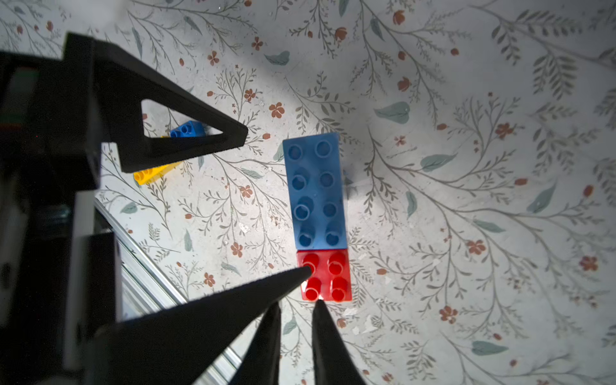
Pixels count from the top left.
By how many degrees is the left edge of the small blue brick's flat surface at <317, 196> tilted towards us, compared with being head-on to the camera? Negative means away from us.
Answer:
-5
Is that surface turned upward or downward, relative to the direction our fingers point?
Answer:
upward
